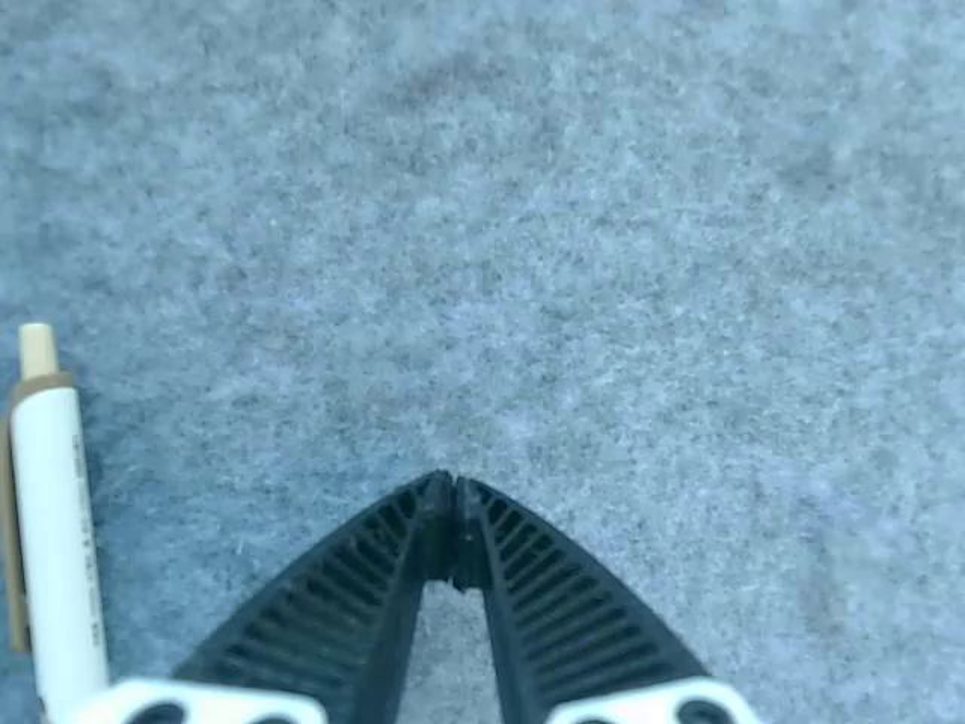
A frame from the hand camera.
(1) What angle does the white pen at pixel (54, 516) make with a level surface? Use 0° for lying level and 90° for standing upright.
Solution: 3°.
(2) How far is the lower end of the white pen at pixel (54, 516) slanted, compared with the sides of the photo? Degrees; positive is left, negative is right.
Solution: -6
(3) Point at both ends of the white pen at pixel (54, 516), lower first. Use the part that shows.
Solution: (77, 718) and (36, 324)
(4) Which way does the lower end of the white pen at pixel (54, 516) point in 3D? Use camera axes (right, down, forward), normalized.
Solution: (0.15, 0.98, -0.10)
